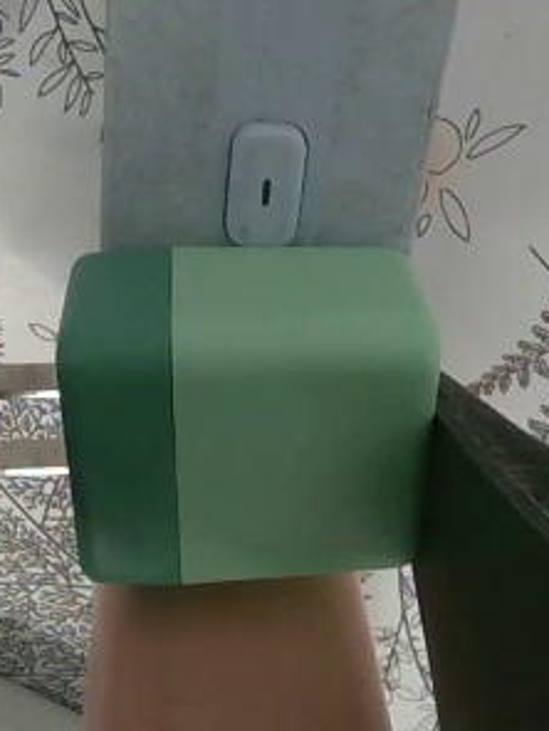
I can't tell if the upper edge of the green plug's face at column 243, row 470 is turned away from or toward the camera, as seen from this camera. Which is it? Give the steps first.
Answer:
Normal (right, down, forward): (0.08, 0.49, -0.87)
Result: toward
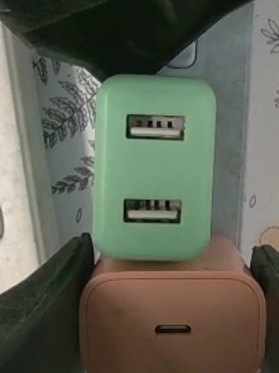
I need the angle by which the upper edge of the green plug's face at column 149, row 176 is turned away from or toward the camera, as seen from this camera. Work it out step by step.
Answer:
Normal (right, down, forward): (-0.03, 0.12, -0.99)
Result: toward by 6 deg
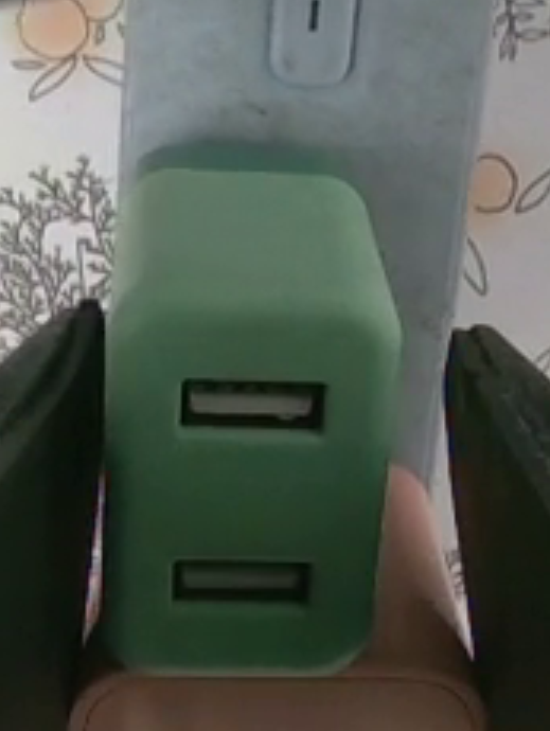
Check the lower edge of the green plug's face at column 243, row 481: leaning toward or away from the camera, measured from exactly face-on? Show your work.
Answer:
Normal (right, down, forward): (0.08, 0.38, -0.92)
Result: away
